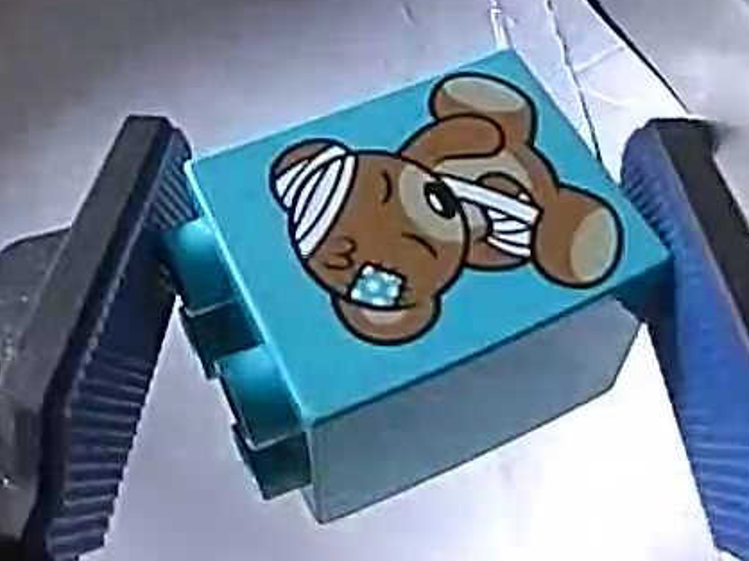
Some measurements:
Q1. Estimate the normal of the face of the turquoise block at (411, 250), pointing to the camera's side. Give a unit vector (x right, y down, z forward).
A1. x=0.03, y=-0.48, z=-0.87

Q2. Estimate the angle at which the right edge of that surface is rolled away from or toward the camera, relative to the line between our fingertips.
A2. Away by 2°.

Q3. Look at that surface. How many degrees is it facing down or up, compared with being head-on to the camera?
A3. Up by 31°.

